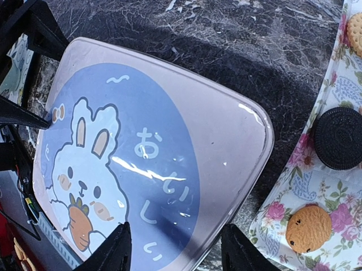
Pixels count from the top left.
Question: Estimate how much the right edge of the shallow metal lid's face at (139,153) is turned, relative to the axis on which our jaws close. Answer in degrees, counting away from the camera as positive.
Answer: -22

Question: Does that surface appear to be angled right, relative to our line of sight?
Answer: No

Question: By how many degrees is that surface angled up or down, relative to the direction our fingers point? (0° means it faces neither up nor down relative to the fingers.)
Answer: 26 deg up

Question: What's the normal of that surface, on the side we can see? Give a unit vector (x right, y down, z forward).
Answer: [-0.35, 0.00, -0.94]

